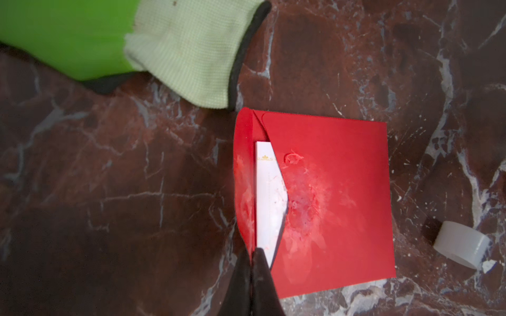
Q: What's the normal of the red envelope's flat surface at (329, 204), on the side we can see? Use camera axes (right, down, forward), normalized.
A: x=0.27, y=-0.08, z=-0.96
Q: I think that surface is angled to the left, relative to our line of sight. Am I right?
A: nope
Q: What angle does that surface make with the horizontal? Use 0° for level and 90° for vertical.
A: 6 deg
